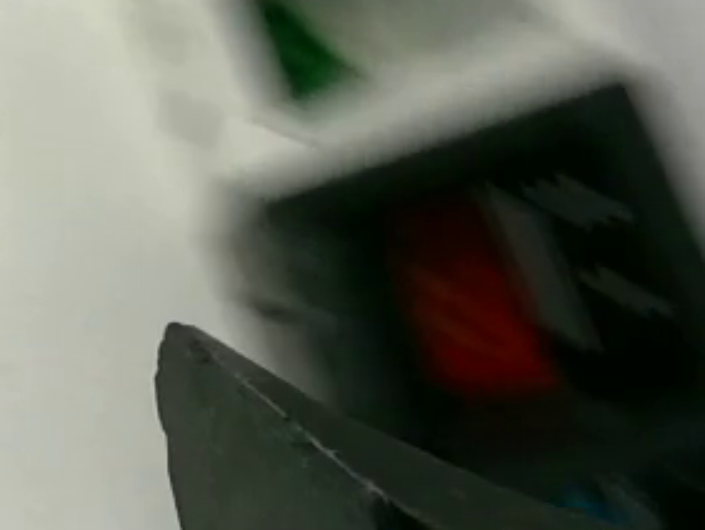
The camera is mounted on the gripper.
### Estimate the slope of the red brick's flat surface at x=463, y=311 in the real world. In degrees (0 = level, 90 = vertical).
5°

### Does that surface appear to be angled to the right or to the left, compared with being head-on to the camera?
right

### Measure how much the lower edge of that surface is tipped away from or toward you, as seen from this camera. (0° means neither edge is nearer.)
2° toward

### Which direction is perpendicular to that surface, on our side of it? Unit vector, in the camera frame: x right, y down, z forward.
x=0.11, y=-0.07, z=-0.99

